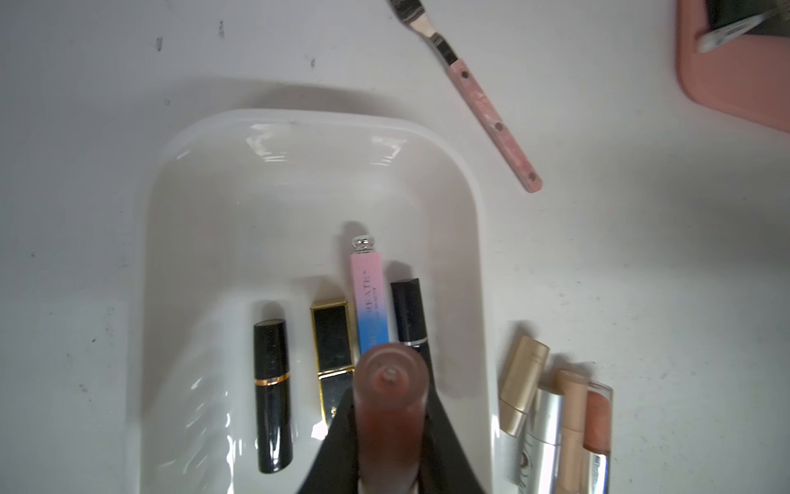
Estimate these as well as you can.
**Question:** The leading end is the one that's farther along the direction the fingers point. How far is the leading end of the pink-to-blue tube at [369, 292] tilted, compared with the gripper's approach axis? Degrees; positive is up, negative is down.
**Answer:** 58

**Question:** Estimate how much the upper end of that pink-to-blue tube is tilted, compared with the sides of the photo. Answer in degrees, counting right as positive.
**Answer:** -7

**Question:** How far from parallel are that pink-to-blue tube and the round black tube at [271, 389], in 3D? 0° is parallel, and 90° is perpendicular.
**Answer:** 4 deg

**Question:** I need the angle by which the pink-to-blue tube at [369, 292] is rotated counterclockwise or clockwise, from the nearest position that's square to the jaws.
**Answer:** 9 deg counterclockwise

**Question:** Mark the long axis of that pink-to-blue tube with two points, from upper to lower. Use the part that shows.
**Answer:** [362, 235] and [376, 352]

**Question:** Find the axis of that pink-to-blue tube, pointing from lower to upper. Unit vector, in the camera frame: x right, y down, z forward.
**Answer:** [-0.14, -0.99, 0.07]

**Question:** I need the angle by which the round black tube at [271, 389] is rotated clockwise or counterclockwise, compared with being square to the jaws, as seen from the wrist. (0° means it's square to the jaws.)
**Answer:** 4 deg counterclockwise

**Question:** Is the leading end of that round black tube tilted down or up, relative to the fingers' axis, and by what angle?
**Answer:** 59 deg up

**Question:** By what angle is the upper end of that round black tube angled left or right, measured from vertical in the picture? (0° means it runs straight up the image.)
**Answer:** 2 deg left

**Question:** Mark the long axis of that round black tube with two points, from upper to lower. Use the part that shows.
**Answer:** [269, 319] and [273, 473]

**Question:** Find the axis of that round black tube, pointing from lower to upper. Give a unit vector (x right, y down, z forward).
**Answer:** [-0.06, -1.00, 0.06]

